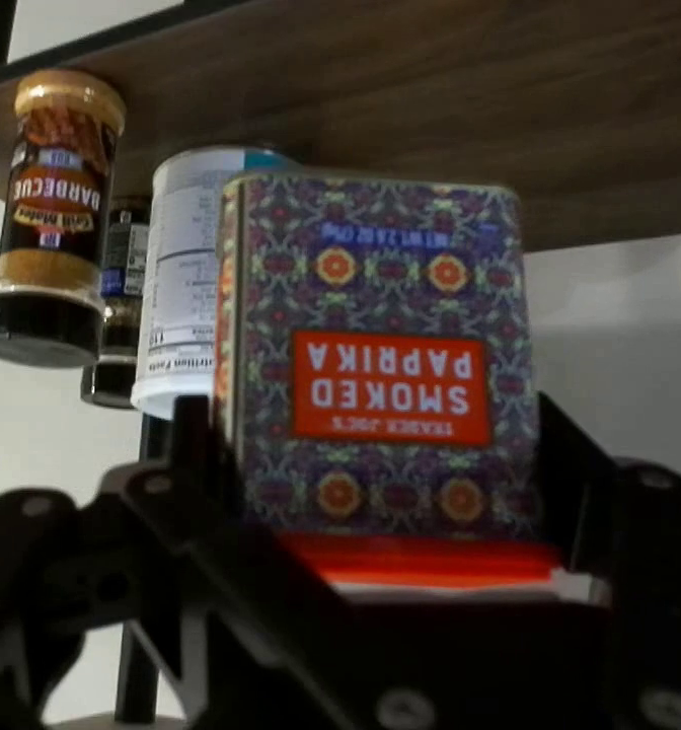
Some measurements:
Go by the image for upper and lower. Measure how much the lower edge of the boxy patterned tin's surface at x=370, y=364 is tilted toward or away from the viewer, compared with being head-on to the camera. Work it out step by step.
Normal (right, down, forward): (0.24, -0.29, -0.93)
Result: 17 degrees toward

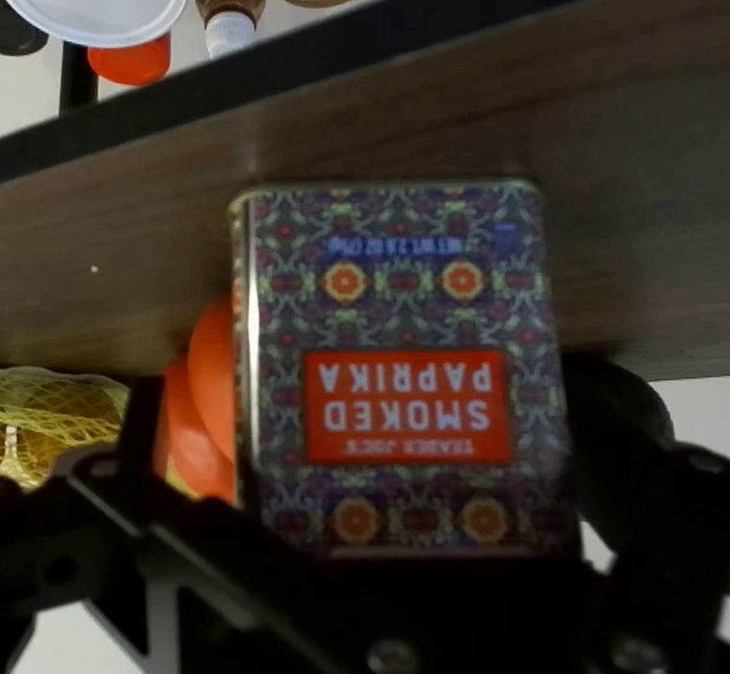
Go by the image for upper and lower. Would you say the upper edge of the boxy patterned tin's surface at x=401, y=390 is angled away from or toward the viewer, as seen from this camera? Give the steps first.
Normal (right, down, forward): (0.17, -0.25, -0.95)
Result: Away

